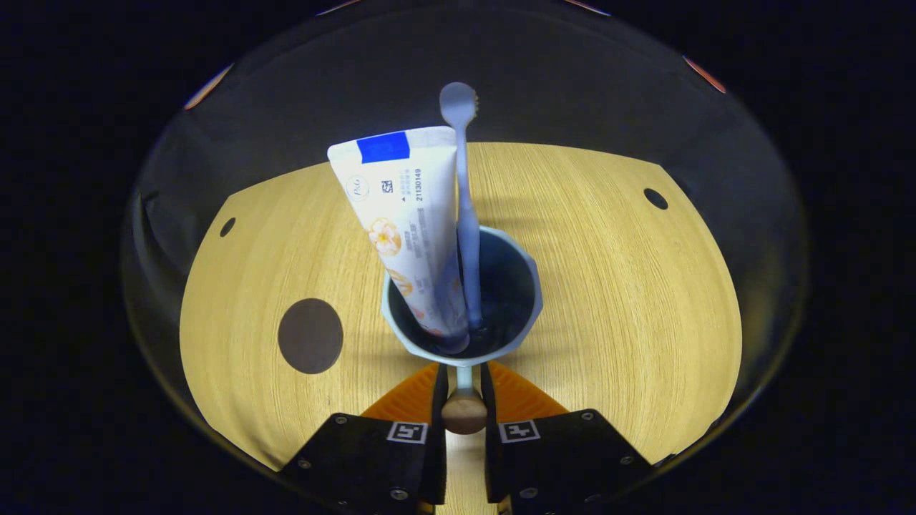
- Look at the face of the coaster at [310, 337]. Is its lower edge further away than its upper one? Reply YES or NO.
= NO
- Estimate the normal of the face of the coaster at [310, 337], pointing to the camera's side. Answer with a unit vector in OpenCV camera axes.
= (-0.04, -0.49, -0.87)
